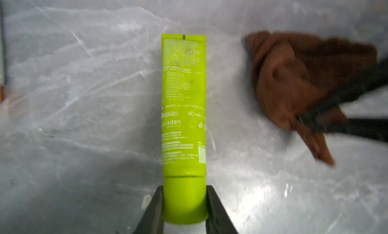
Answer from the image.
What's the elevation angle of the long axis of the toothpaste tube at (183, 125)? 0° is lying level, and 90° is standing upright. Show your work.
Ends: upper (181, 34); lower (185, 224)
Axis, lower to upper (right, down, forward): x=-0.04, y=-0.97, z=0.25
Up: x=0.11, y=-0.29, z=-0.95
Result: 2°.

